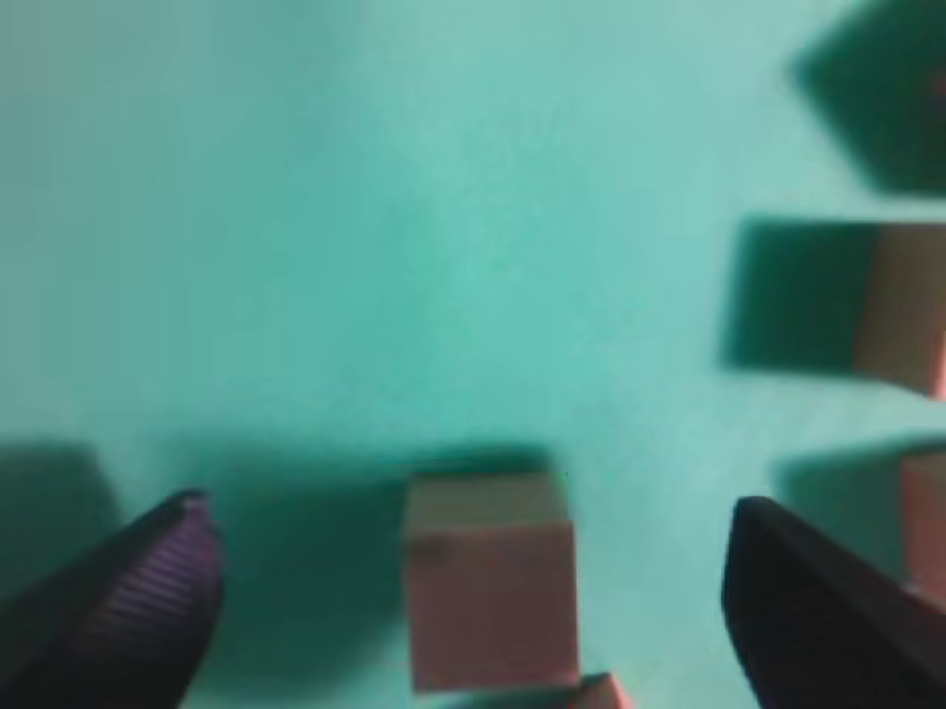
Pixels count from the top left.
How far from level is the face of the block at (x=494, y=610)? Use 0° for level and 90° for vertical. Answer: 3 deg.
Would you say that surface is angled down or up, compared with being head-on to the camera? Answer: Down.
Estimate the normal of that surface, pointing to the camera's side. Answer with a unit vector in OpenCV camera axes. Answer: (-0.01, 0.16, -0.99)
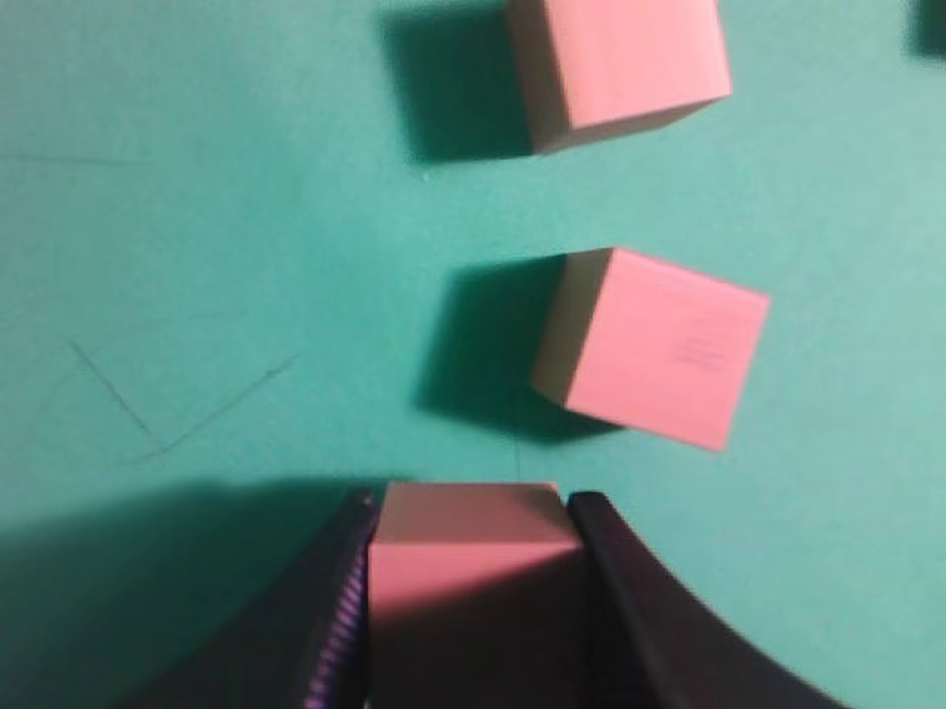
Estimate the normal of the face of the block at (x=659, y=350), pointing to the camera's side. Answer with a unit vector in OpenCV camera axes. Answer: (0.10, 0.08, -0.99)
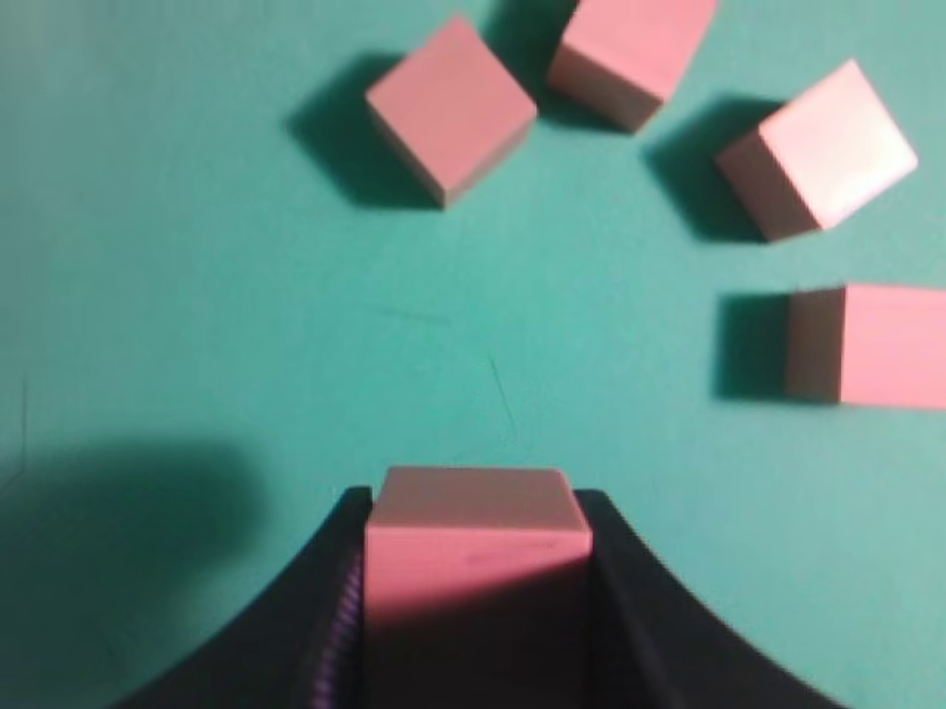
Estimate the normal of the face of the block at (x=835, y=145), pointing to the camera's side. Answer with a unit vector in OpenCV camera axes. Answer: (0.00, 0.02, -1.00)
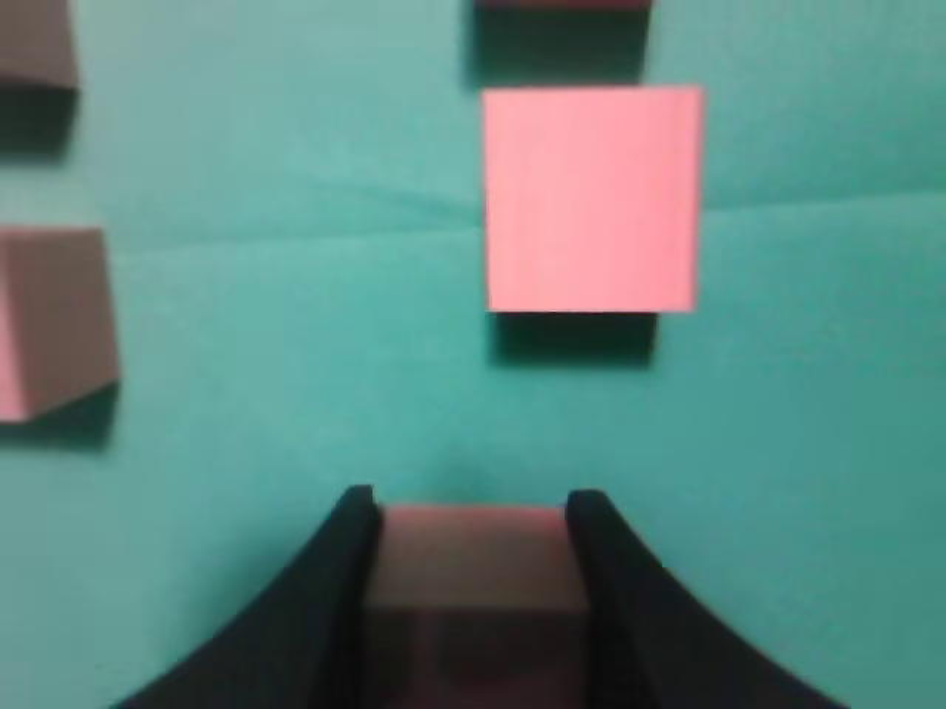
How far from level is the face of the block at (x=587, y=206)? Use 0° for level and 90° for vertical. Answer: 1 deg.
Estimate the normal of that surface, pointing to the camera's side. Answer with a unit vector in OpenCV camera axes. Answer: (-0.09, 0.24, -0.97)
